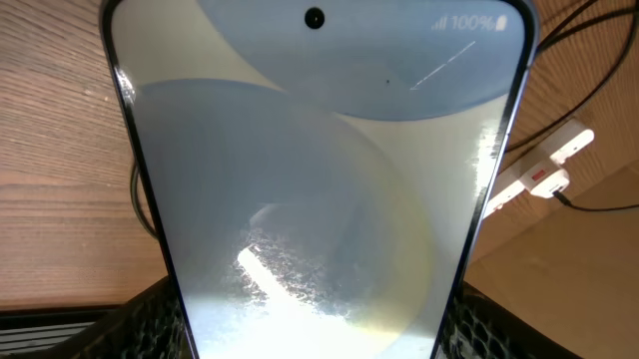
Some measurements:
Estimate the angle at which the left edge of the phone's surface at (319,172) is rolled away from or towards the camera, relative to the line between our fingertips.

Away by 2 degrees

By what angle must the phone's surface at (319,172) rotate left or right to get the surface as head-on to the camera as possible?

Turn it right by 2 degrees

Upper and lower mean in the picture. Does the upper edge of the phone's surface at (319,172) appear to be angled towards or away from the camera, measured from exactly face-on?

Towards

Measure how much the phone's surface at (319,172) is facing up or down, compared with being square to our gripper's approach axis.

Down by 3 degrees

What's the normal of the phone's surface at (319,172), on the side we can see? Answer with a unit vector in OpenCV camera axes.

(-0.04, 0.48, -0.88)

